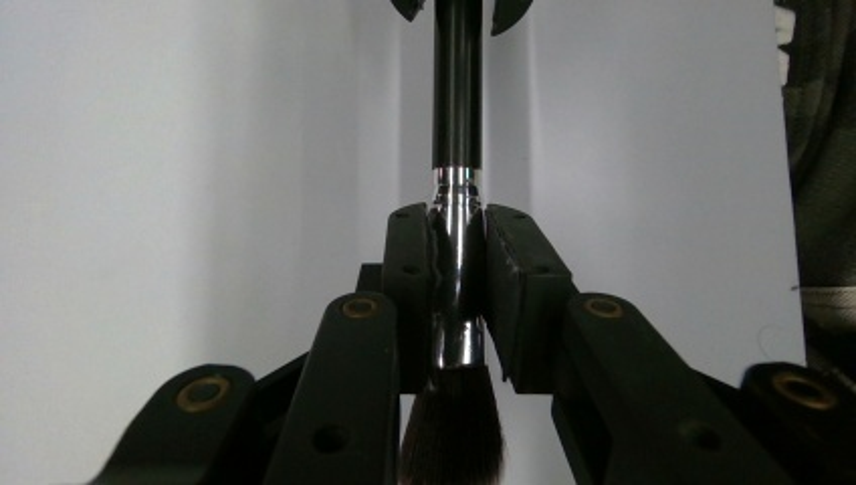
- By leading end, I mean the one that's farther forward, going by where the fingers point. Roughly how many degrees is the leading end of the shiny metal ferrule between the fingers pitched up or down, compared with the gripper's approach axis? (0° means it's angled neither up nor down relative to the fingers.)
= 72 degrees up
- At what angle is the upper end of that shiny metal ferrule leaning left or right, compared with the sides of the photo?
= 2 degrees left
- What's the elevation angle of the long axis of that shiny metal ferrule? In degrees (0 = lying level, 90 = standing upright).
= 4 degrees
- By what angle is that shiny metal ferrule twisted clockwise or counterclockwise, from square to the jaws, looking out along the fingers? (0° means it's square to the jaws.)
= 2 degrees counterclockwise
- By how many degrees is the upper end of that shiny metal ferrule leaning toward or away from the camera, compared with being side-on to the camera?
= 3 degrees toward
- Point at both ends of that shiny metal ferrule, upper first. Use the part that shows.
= [453, 166] and [461, 368]
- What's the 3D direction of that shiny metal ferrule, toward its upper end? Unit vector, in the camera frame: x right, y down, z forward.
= x=-0.04, y=-1.00, z=0.00
